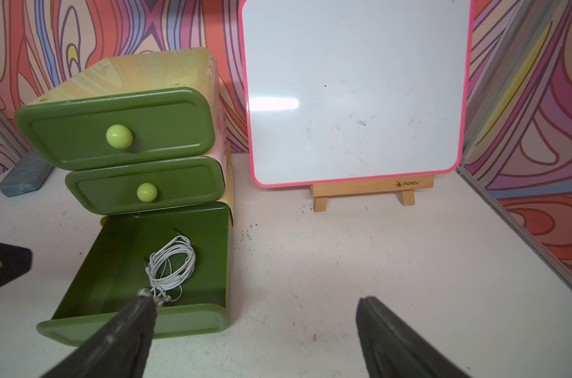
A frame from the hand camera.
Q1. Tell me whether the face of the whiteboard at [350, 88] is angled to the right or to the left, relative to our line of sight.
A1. Right.

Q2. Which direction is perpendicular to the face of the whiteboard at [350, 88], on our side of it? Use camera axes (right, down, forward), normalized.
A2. [0.11, 0.18, -0.98]

